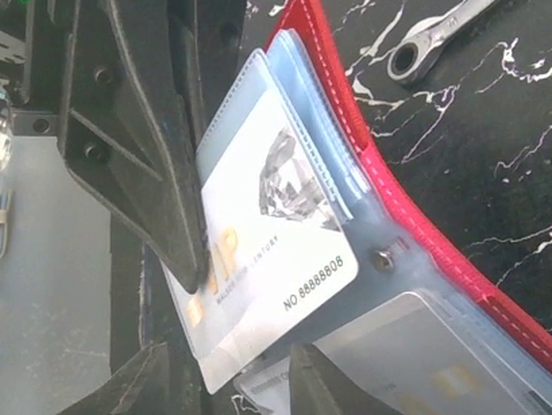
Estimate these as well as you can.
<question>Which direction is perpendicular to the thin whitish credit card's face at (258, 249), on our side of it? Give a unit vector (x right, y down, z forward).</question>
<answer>[-0.79, -0.01, -0.61]</answer>
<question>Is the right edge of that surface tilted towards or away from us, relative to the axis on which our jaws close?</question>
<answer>Towards us.</answer>
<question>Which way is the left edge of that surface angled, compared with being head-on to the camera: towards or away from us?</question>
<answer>Away from us.</answer>
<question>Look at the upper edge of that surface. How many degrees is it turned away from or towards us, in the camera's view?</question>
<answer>4° towards us.</answer>
